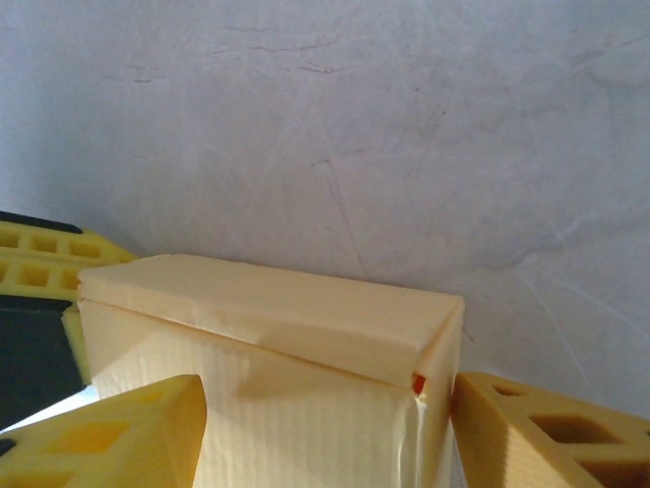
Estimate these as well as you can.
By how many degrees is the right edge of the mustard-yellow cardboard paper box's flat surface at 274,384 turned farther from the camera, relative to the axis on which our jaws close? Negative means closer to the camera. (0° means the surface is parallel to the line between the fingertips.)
-28
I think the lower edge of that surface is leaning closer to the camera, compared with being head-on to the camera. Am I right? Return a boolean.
false
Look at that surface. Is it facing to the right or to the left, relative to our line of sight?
left
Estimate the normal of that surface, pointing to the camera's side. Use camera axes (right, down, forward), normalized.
[-0.46, 0.18, -0.87]
